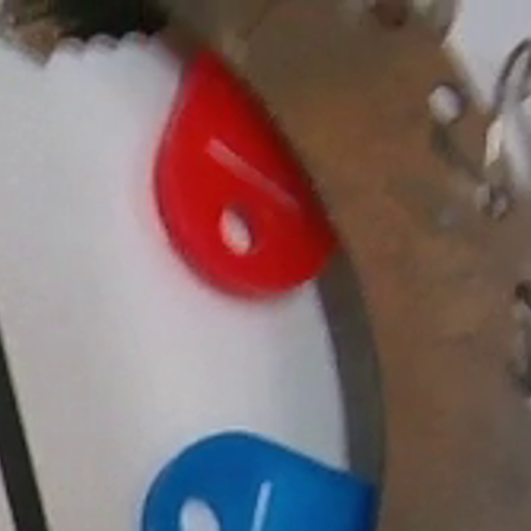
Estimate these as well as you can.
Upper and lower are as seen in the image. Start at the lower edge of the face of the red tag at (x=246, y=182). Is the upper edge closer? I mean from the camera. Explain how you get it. Normal (right, down, forward): x=0.66, y=-0.38, z=-0.65
Result: No
